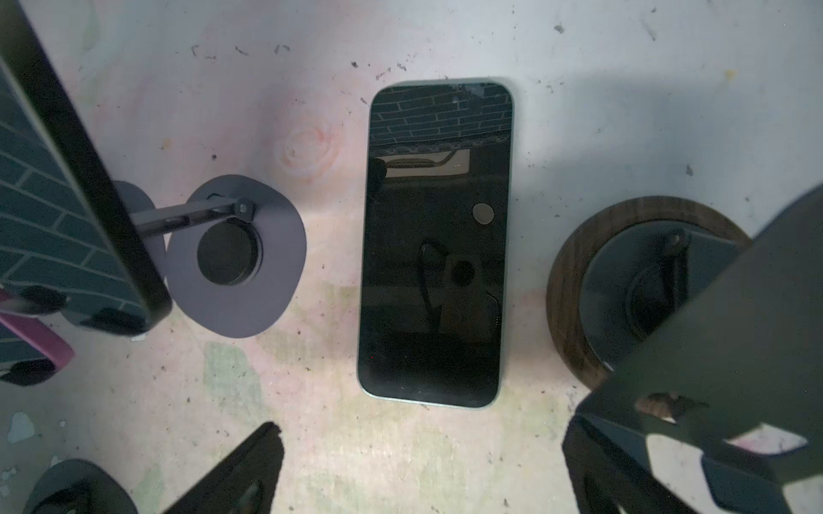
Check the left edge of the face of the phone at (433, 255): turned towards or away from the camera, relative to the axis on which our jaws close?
Away
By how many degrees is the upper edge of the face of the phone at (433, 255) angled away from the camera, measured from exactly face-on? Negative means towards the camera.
3
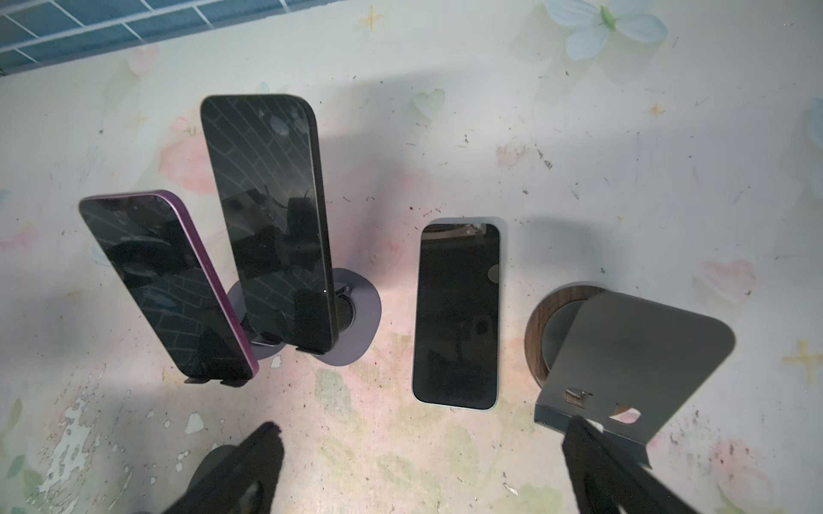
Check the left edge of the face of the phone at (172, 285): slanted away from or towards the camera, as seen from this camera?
Away
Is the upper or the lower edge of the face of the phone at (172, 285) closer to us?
Upper
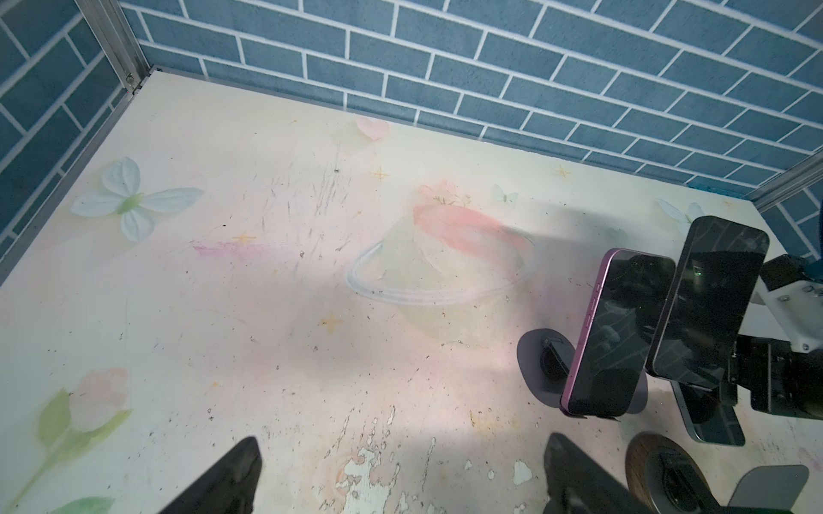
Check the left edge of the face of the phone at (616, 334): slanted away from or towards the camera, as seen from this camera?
Towards
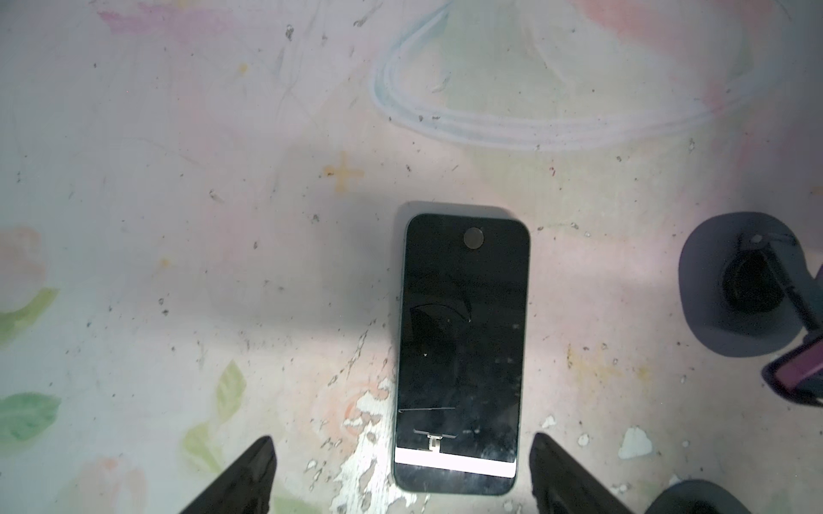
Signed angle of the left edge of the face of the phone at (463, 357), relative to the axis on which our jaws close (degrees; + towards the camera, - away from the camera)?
1
